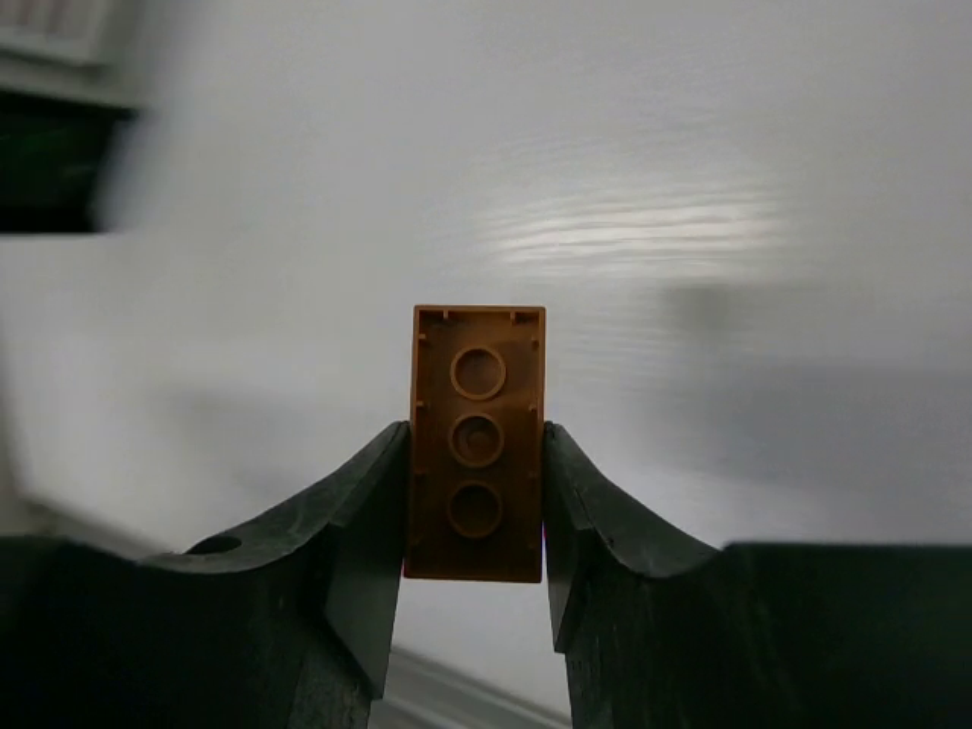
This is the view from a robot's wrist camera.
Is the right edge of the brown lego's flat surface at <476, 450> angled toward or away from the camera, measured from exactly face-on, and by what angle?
toward by 1 degree
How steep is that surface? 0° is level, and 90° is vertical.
43 degrees
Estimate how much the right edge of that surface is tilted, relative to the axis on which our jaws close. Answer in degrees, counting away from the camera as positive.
2
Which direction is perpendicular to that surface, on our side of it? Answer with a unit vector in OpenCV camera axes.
(0.00, -0.27, -0.96)
